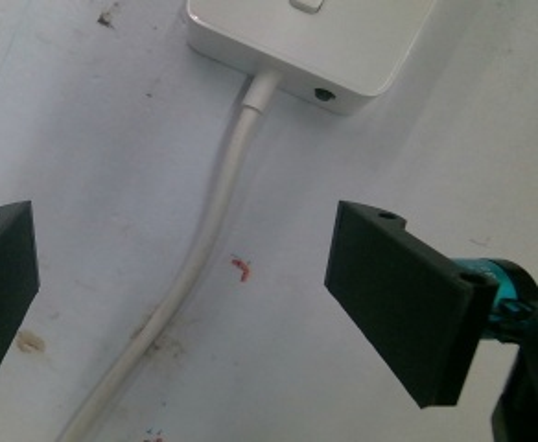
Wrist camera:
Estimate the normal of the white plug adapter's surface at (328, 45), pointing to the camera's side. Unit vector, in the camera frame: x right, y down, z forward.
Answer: (0.16, 0.04, -0.99)
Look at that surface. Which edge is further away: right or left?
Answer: The right edge
